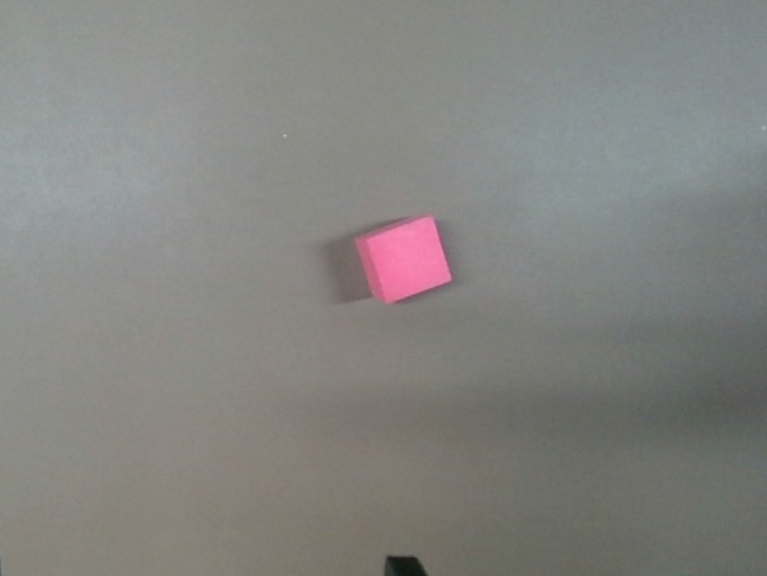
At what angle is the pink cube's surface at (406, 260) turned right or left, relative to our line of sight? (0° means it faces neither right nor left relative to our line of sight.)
right by 9 degrees
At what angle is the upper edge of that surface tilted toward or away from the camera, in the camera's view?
toward the camera by 1 degree
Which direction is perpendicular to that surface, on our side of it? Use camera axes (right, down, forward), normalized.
[0.13, 0.06, -0.99]
